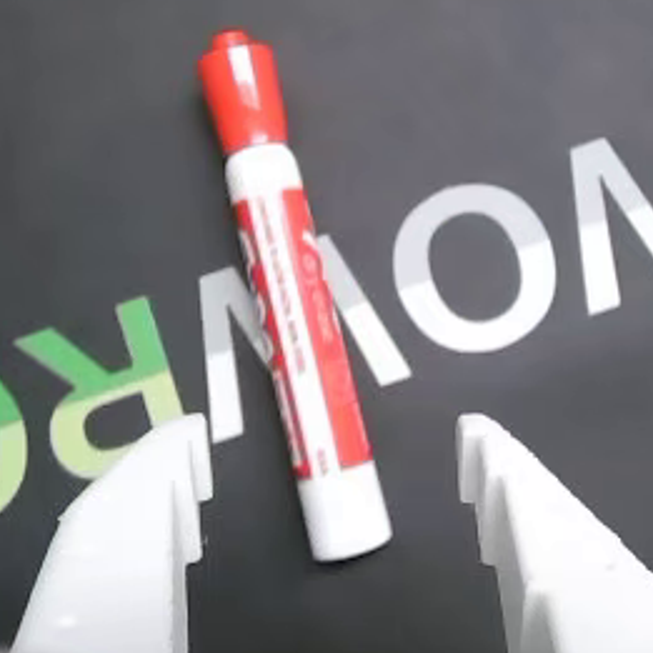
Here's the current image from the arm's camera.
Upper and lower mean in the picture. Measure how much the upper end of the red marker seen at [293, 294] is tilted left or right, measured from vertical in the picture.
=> 14° left
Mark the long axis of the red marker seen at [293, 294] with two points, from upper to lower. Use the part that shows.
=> [229, 31] and [357, 557]
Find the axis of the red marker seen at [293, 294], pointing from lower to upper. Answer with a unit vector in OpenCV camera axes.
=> [-0.24, -0.97, 0.03]
